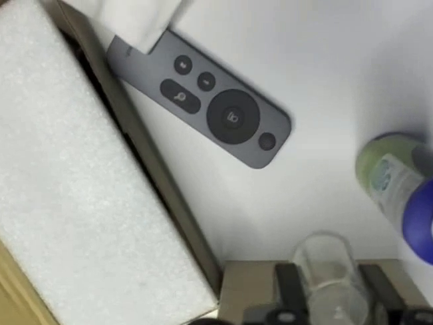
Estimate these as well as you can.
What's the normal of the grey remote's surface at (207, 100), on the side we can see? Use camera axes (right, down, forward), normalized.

(-0.07, 0.19, -0.98)

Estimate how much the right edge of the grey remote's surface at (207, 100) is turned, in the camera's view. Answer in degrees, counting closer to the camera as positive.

5

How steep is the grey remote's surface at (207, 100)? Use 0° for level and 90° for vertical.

1°

